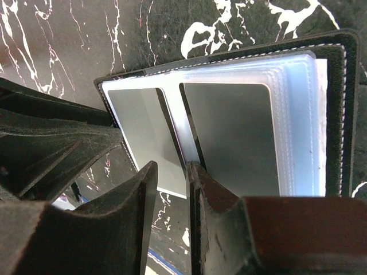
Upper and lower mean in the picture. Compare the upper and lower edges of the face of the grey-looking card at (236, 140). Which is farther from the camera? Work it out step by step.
Normal (right, down, forward): x=-0.59, y=0.49, z=-0.64
Result: The lower edge.

